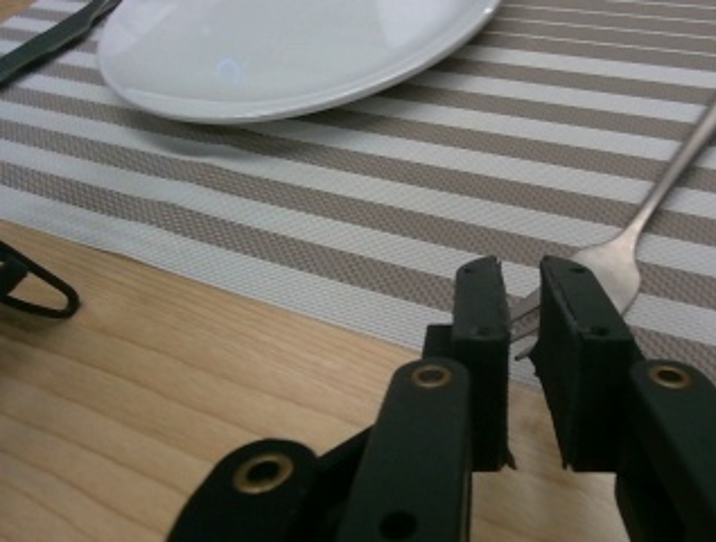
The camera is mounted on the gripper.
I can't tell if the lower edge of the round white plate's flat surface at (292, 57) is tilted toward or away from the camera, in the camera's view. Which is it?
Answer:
toward
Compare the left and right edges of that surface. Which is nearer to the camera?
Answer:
right
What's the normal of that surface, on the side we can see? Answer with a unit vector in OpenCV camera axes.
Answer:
x=-0.28, y=-0.58, z=-0.76
